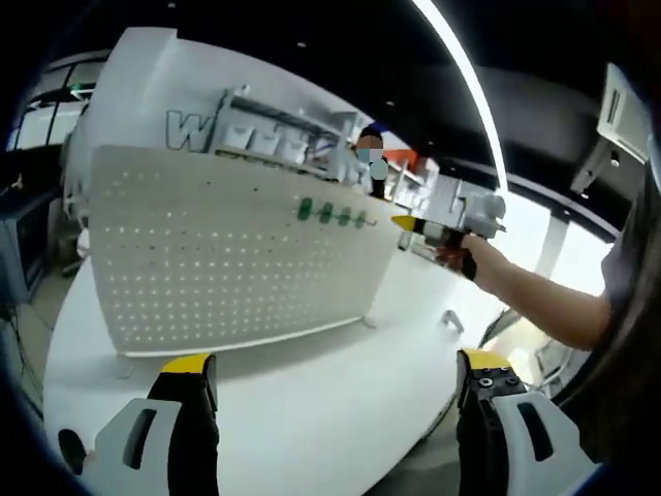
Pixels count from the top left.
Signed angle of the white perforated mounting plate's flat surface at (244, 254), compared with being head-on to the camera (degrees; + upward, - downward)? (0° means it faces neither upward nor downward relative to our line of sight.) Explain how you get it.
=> Normal (right, down, forward): [0.60, 0.39, -0.70]
Result: -26
